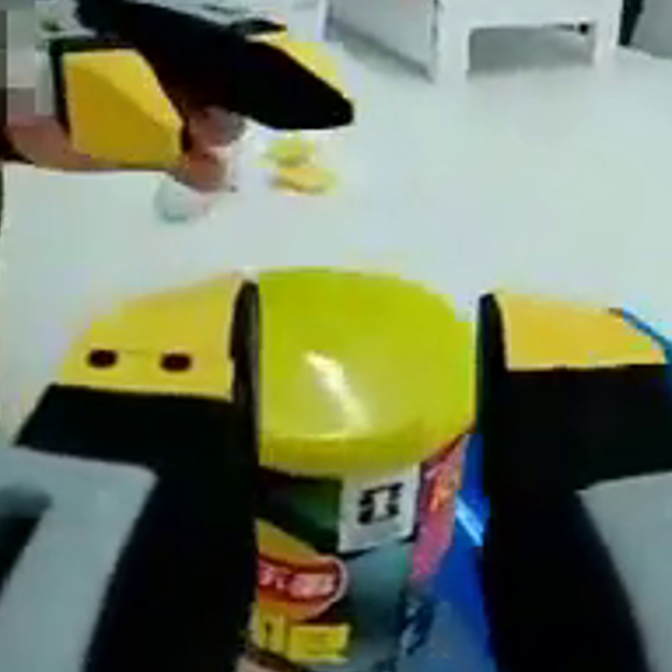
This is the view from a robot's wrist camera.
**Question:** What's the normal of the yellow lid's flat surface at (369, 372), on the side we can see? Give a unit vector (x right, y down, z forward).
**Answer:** (0.09, -0.75, -0.66)

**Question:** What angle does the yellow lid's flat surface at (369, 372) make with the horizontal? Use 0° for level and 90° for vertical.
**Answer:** 7°

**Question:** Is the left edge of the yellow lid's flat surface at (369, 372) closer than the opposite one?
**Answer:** Yes

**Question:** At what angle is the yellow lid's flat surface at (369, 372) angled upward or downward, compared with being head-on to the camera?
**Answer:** Up by 46°

